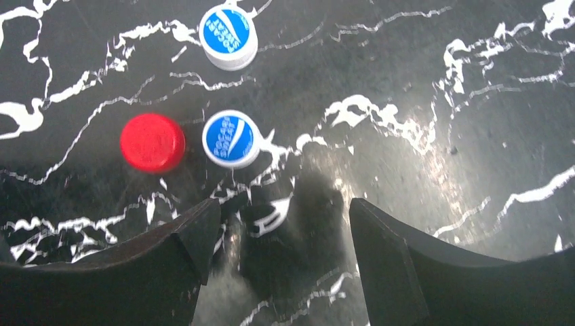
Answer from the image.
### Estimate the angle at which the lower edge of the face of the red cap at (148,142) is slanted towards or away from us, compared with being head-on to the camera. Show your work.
Normal (right, down, forward): (0.09, -0.06, -0.99)
Result: Towards by 7 deg

